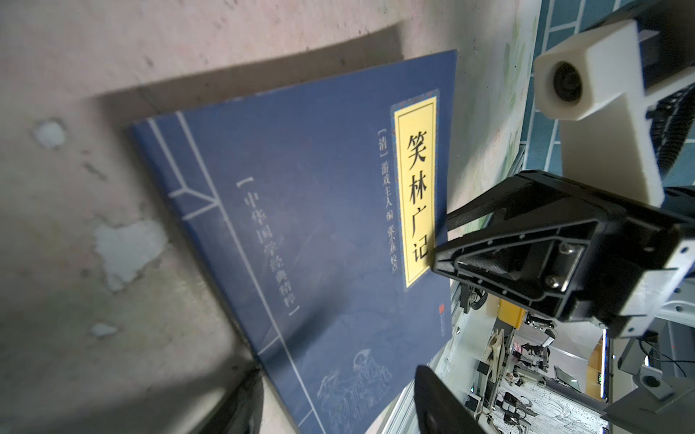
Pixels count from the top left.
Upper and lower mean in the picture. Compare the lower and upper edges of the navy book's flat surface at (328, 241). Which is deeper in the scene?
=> lower
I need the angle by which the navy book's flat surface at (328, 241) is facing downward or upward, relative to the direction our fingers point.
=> up by 7 degrees
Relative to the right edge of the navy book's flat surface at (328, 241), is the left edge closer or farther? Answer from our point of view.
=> closer
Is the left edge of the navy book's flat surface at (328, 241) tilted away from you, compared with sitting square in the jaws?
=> no
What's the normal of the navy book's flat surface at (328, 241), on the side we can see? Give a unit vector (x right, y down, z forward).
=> (0.65, 0.21, -0.73)
